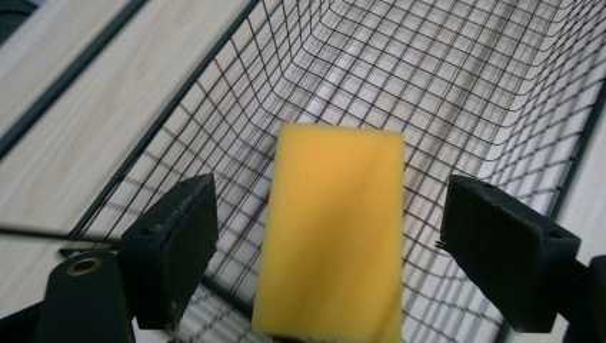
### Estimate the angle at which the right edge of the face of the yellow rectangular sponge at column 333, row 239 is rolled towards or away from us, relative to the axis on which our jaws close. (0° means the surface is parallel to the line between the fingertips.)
Towards by 2°.

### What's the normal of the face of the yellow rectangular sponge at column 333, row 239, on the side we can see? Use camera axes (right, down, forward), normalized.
(-0.03, -0.30, -0.95)

